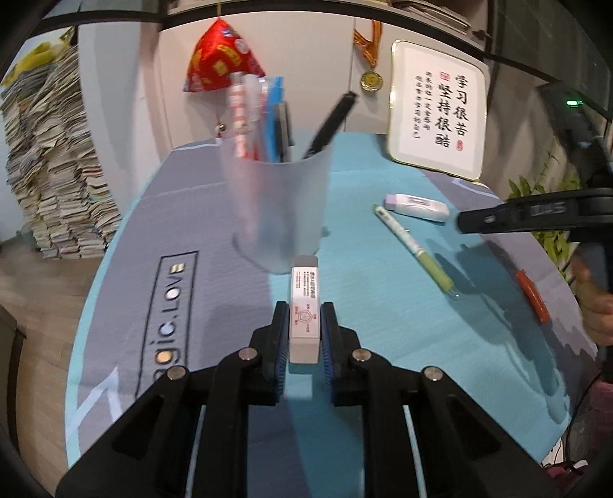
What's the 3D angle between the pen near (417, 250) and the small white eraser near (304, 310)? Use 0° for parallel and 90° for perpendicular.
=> 22 degrees
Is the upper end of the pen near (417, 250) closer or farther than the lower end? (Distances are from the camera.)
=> farther
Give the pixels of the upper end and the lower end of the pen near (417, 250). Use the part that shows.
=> (373, 205) and (457, 298)
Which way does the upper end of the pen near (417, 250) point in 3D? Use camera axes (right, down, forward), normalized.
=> [-0.39, -0.67, 0.63]
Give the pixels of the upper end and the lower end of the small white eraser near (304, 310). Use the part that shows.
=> (303, 256) and (305, 363)
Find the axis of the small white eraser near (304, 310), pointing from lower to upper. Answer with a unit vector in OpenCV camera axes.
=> [-0.02, -0.77, 0.64]
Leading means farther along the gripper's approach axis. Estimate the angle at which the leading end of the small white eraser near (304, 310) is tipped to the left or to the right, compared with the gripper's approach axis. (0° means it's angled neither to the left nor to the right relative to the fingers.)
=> left by 1 degree
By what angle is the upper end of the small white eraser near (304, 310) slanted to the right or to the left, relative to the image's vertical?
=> left by 1 degree
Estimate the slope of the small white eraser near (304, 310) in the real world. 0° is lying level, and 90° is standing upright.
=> 4 degrees
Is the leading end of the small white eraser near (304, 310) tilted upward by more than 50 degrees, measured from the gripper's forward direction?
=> no
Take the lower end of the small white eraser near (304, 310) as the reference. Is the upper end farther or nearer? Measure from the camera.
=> farther
